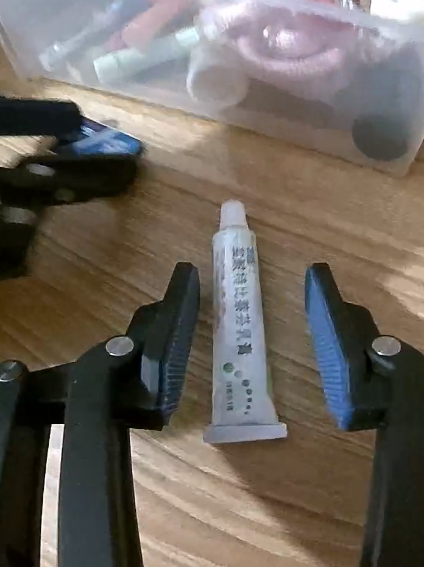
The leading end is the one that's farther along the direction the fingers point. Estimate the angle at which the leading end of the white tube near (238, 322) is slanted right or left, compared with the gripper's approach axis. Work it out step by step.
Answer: Ends: upper (231, 199); lower (247, 442)
Axis, lower to upper (right, down, forward): x=-0.02, y=-0.91, z=0.42
Fingers: x=0.09, y=-0.50, z=0.86
Result: left by 5 degrees
